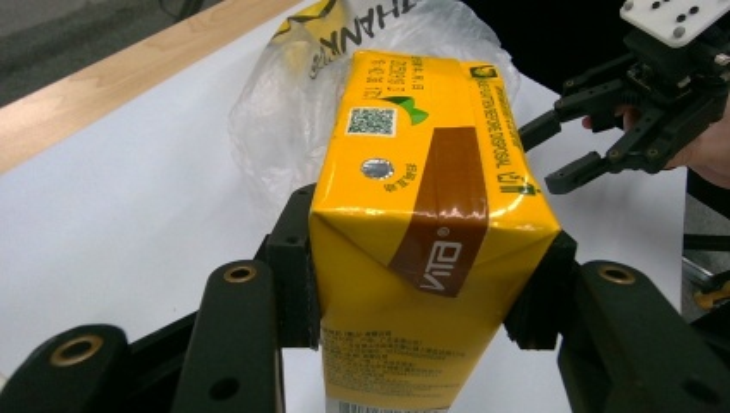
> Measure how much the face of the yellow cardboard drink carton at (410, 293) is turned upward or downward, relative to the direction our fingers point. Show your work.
Normal (right, down, forward): x=-0.06, y=0.61, z=-0.79
Fingers: x=0.00, y=-0.30, z=0.95
Result: 20° down
